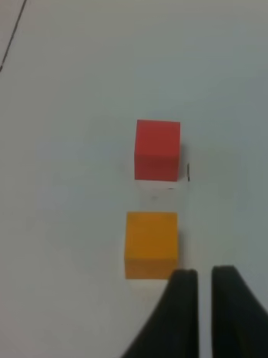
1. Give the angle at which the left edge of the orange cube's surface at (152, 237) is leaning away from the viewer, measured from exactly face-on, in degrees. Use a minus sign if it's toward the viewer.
-2
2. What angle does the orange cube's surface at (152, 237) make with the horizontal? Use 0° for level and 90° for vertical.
2°
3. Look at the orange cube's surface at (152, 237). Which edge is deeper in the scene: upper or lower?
upper
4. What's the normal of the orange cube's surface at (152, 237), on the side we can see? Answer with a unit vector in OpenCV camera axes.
[-0.01, -0.58, -0.81]
